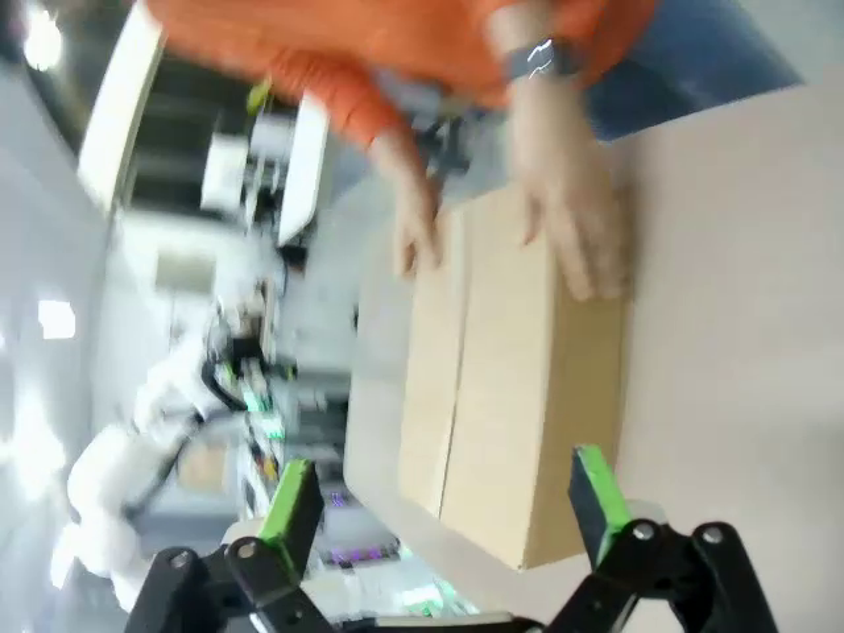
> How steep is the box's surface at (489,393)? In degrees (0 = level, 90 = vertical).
1°
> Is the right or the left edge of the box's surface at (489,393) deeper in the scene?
Left
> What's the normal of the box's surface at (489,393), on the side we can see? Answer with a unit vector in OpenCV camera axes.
(-0.87, -0.12, -0.48)
